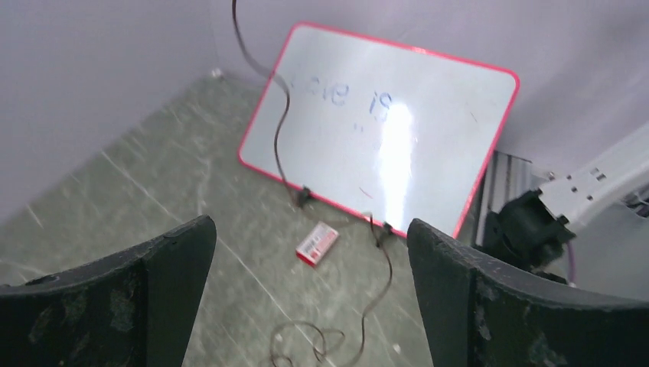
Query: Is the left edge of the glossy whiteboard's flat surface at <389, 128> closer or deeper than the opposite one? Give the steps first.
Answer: Normal (right, down, forward): x=-0.33, y=-0.14, z=-0.93
Result: Deeper.
